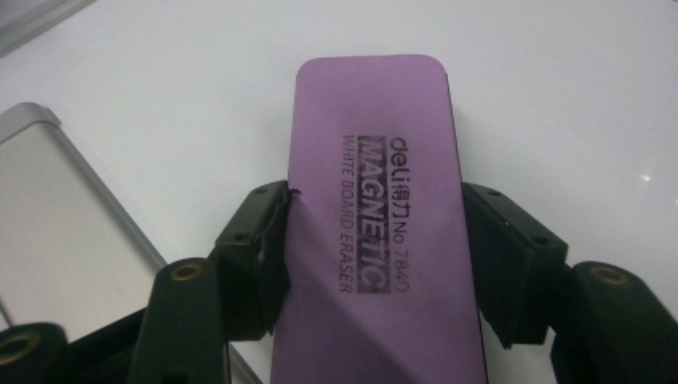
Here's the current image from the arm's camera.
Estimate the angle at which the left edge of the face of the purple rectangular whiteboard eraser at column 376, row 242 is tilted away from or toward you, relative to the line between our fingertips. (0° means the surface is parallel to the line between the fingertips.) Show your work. Normal (right, down, forward): (-0.06, -0.34, -0.94)
Line between the fingertips: (1.00, 0.01, 0.01)
Result: Away by 4 degrees.
